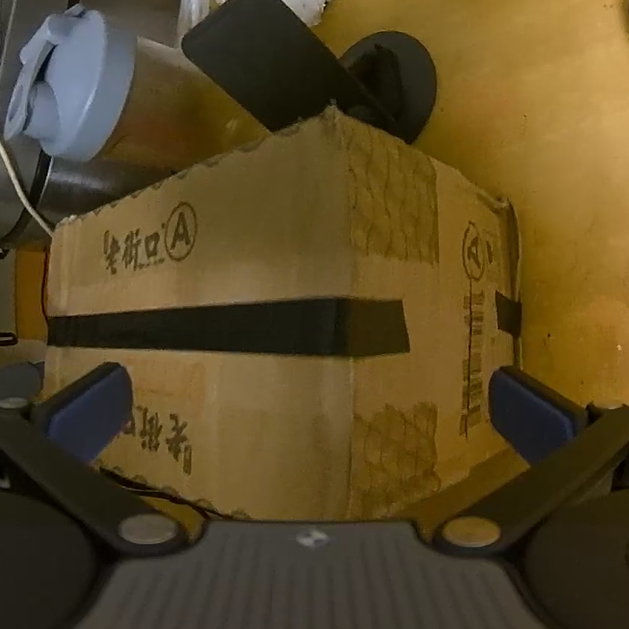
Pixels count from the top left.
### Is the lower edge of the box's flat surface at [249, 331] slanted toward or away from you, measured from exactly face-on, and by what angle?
Away by 1 degree.

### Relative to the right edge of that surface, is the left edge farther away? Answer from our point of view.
Yes.

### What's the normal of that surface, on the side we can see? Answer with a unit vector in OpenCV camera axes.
x=-0.64, y=-0.01, z=-0.77

